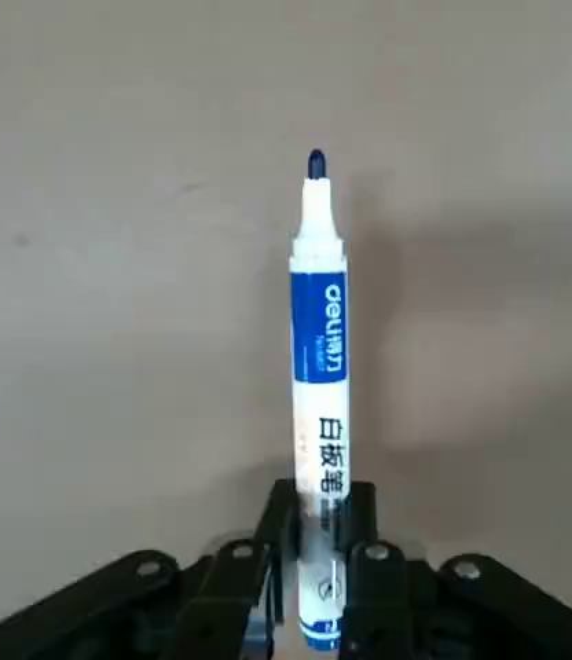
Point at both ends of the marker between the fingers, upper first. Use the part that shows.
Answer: [317, 150] and [324, 650]
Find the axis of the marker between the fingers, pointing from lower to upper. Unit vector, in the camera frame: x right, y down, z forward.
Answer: x=-0.02, y=-0.99, z=-0.16
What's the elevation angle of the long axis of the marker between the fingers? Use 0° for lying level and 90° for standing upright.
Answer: 2°
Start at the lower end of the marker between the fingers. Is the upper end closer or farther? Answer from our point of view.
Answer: closer
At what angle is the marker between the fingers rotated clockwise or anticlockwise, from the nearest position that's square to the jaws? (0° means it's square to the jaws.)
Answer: 0°
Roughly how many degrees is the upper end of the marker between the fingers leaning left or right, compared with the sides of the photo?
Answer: 1° left
